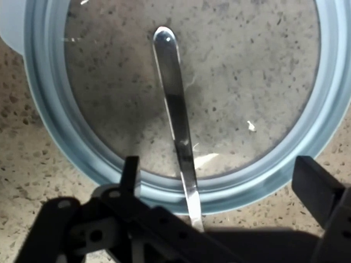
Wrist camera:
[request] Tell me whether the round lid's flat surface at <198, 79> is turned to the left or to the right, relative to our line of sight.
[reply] to the right
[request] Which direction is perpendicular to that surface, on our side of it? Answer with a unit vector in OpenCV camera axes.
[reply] x=0.19, y=0.21, z=-0.96
